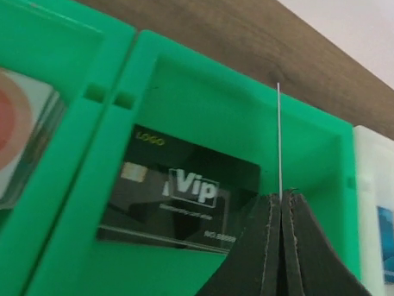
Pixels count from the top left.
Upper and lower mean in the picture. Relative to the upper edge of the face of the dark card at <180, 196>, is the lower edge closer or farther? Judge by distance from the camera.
closer
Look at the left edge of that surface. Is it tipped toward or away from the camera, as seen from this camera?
toward the camera
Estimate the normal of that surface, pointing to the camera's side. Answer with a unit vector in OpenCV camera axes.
[0.37, -0.25, -0.89]
